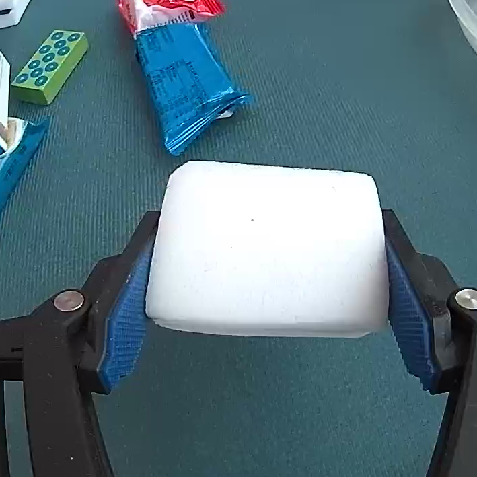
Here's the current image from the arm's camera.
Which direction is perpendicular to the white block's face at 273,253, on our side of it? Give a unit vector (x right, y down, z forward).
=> x=-0.02, y=-0.34, z=-0.94
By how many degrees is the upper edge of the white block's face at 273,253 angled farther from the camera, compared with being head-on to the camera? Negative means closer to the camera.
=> 18
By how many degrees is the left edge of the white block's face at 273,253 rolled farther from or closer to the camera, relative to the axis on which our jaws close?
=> closer by 2 degrees
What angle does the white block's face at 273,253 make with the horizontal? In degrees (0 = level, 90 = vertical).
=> 6 degrees
